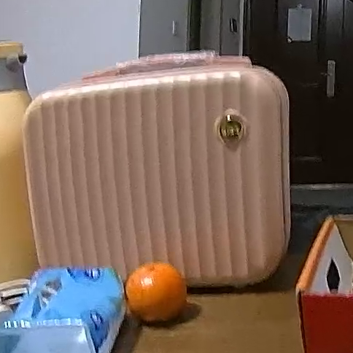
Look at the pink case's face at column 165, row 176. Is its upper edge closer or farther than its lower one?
closer
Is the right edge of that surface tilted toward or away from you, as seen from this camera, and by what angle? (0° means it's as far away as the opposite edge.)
18 degrees toward me
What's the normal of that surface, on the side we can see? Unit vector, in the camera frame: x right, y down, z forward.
[-0.28, 0.17, -0.94]
